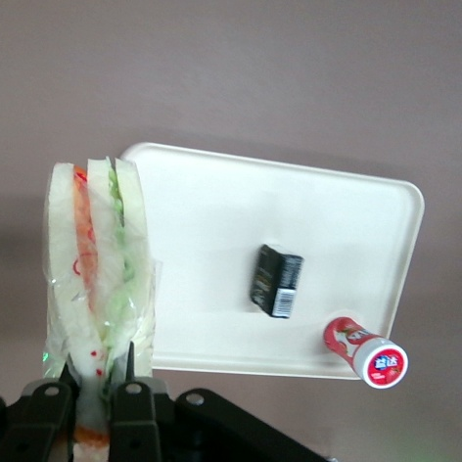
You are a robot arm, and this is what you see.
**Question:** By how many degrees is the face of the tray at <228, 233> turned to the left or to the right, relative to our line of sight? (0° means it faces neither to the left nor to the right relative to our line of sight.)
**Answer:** Right by 19°

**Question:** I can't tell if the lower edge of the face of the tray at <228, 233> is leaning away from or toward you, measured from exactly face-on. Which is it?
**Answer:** Away

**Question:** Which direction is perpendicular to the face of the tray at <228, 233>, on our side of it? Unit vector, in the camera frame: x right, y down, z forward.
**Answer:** x=0.32, y=0.20, z=-0.93

